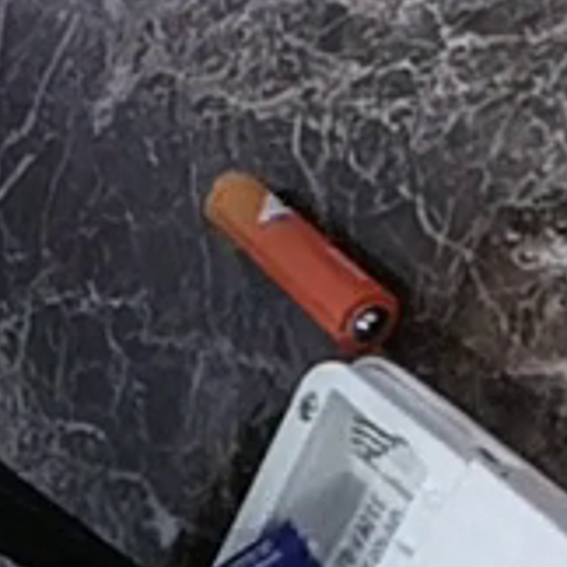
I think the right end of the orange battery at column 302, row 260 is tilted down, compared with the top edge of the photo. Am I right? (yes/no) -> Yes
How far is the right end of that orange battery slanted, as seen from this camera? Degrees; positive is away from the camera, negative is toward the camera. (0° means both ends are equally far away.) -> -48
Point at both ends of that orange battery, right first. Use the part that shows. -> column 391, row 335 and column 212, row 187
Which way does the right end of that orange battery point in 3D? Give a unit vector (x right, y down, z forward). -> x=0.51, y=0.45, z=-0.73
